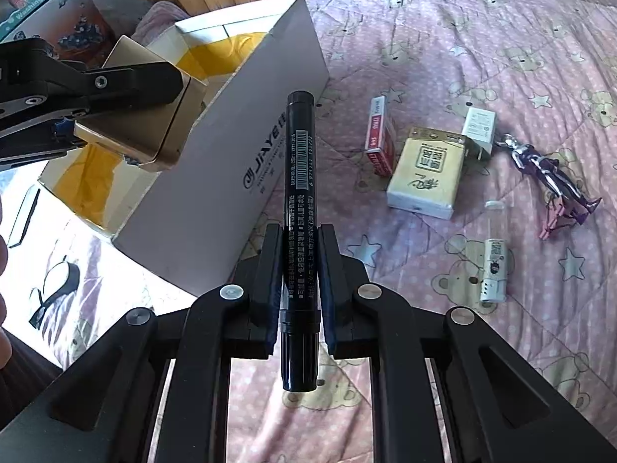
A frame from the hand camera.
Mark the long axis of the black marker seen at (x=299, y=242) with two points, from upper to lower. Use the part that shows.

(x=300, y=91) and (x=299, y=392)

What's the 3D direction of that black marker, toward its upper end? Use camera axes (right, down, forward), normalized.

[-0.01, -0.97, 0.25]

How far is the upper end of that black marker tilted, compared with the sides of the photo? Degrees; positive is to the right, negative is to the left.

0

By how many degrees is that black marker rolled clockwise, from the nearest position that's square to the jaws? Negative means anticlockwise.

0

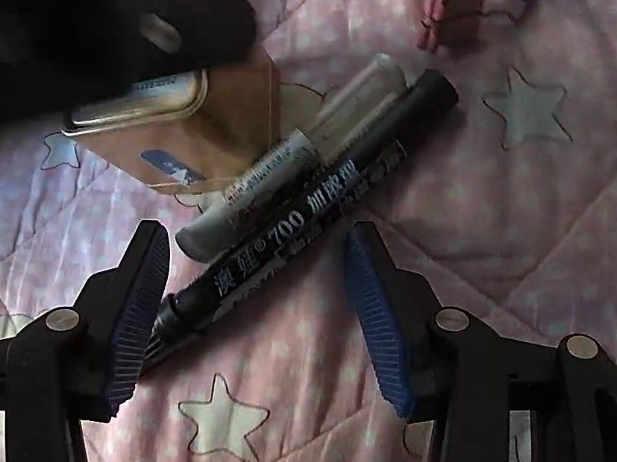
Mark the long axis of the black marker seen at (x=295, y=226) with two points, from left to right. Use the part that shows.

(x=132, y=357) and (x=448, y=81)

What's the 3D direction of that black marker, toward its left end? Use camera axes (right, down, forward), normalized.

[-0.75, 0.66, 0.03]

